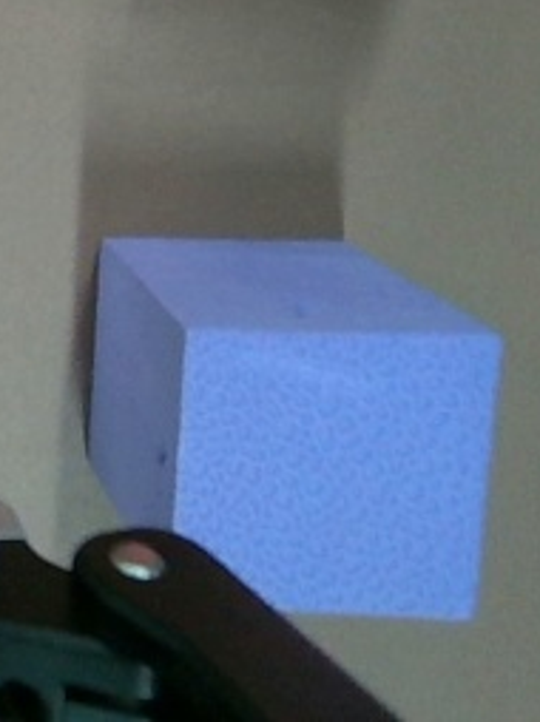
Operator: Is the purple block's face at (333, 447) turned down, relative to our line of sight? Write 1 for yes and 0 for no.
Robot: 1
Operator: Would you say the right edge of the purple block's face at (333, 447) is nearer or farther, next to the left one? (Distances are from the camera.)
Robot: farther
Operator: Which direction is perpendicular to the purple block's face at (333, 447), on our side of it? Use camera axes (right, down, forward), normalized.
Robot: [0.39, 0.36, -0.85]
